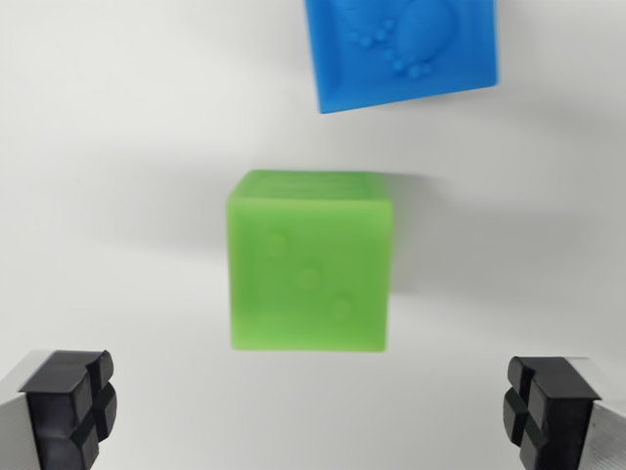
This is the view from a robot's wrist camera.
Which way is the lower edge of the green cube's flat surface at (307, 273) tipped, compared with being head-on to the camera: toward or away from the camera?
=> away
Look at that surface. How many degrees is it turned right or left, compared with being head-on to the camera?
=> left by 2°
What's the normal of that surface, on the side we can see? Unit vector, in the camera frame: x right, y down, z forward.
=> (-0.02, 0.25, -0.97)
